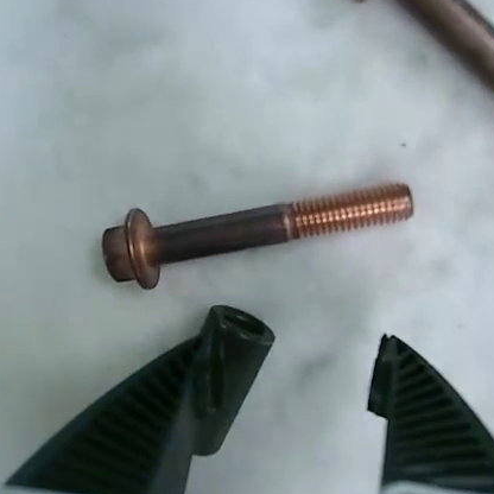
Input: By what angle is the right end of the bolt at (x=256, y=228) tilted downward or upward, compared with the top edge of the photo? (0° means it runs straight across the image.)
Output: 11° upward
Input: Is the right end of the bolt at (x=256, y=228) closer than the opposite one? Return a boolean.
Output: true
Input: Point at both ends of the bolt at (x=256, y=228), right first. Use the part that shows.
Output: (x=412, y=199) and (x=104, y=257)
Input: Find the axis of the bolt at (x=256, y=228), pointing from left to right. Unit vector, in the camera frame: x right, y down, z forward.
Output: x=0.96, y=-0.18, z=-0.20
